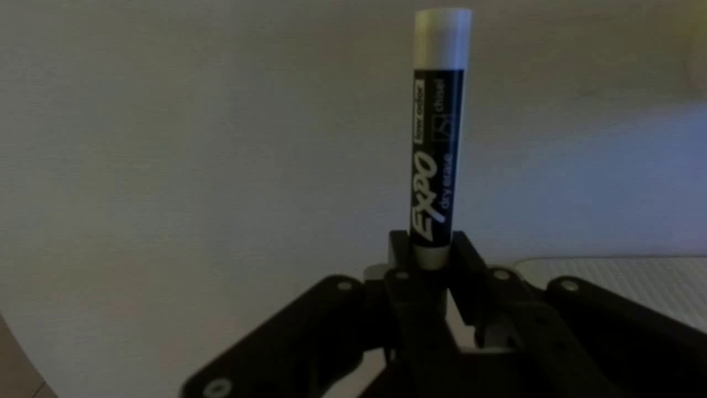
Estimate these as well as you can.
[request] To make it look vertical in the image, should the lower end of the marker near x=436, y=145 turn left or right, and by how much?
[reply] Turn it 4° right.
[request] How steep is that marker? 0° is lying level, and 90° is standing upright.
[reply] 11°.
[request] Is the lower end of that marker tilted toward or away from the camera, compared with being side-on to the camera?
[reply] Away from the camera.
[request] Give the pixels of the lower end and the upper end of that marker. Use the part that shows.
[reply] x=428, y=269 and x=445, y=8
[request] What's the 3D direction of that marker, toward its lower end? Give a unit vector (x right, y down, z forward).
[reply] [0.02, 0.92, 0.40]
